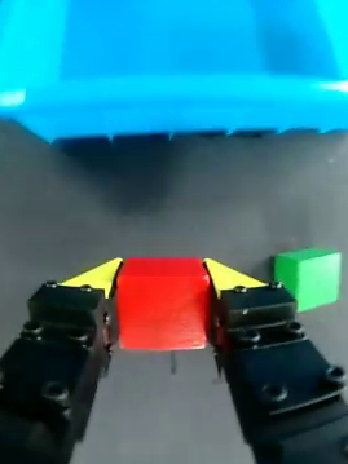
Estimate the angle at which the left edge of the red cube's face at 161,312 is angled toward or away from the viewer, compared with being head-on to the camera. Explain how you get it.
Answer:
Normal (right, down, forward): x=0.05, y=0.09, z=-0.99
Result: 0 degrees
